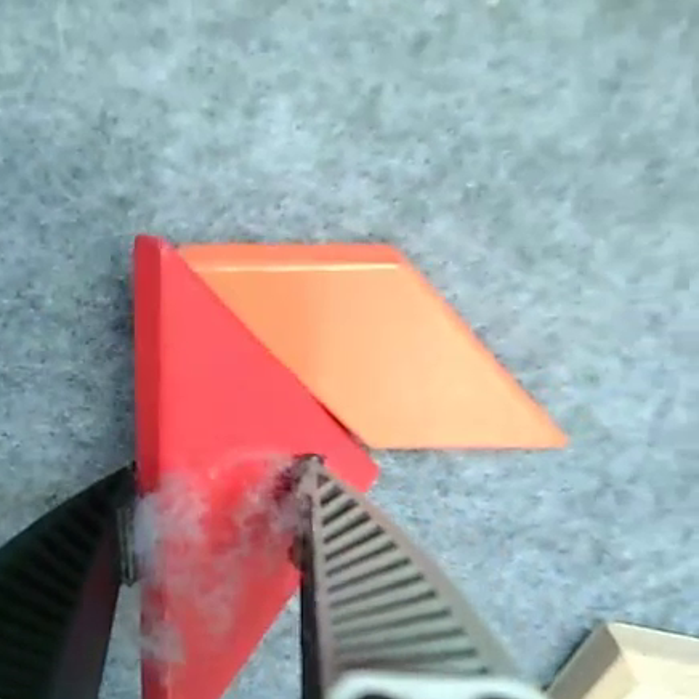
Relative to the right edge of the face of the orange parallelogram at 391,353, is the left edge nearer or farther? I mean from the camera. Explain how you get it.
Normal (right, down, forward): (0.11, 0.52, -0.84)
Result: Nearer.
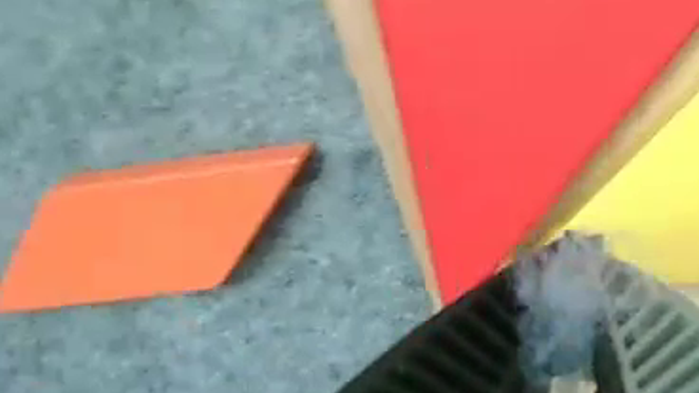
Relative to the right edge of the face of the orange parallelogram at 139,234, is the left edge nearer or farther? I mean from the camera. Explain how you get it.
Normal (right, down, forward): (-0.27, 0.42, -0.87)
Result: Farther.
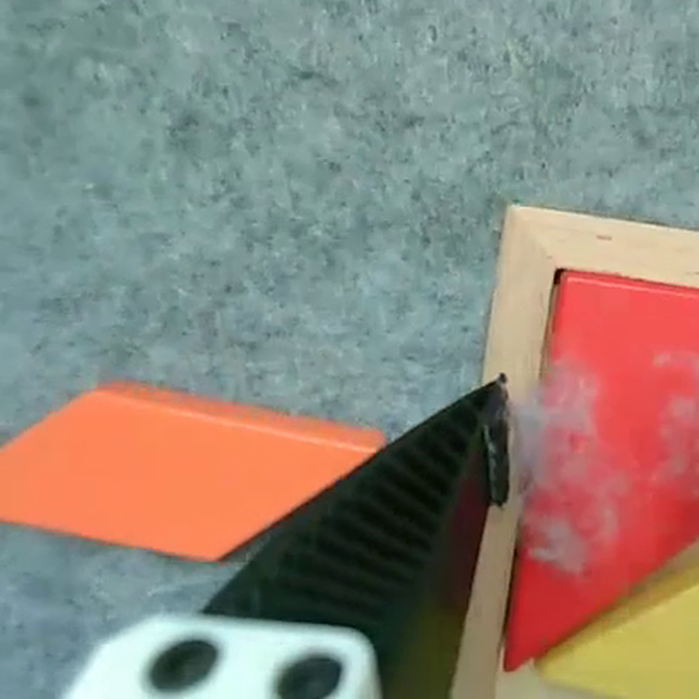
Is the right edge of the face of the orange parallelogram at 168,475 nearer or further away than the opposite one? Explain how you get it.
Normal (right, down, forward): (-0.22, 0.13, -0.97)
Result: Nearer.
